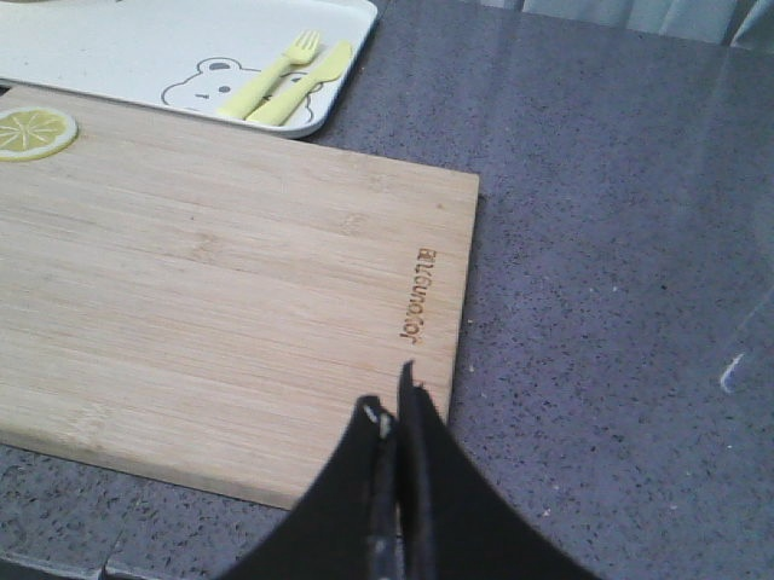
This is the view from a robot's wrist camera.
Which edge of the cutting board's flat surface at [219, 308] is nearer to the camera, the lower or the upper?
The lower edge
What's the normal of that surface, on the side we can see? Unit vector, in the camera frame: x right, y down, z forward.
[0.10, -0.69, -0.72]
